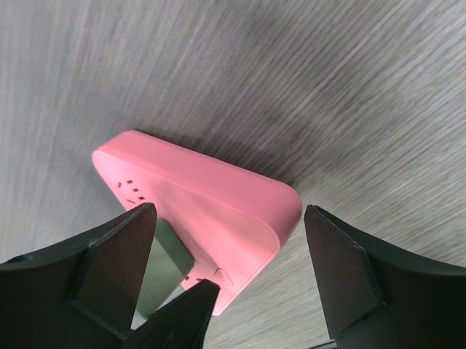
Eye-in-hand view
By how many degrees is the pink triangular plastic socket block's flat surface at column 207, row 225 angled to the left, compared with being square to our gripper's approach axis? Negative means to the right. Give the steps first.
Normal (right, down, forward): [-0.52, 0.52, -0.67]
Fingers: [0.01, -0.77, 0.64]
Result: 32
